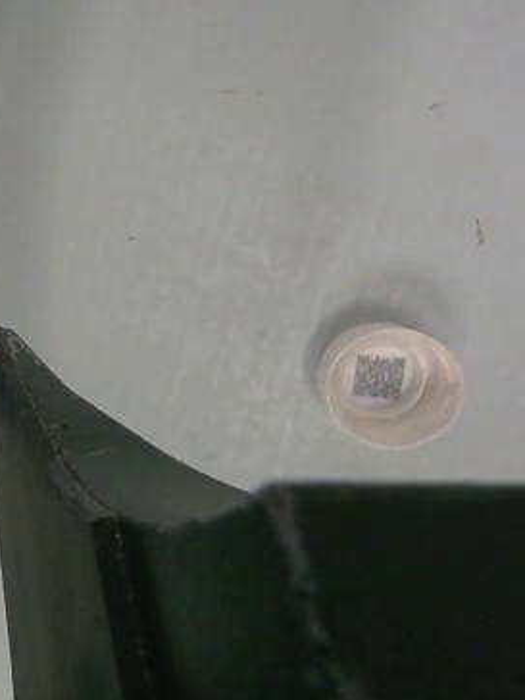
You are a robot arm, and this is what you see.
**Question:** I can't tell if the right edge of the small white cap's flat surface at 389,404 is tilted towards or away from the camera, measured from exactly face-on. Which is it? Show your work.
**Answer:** Normal (right, down, forward): x=0.12, y=0.14, z=-0.98
Result: Away.

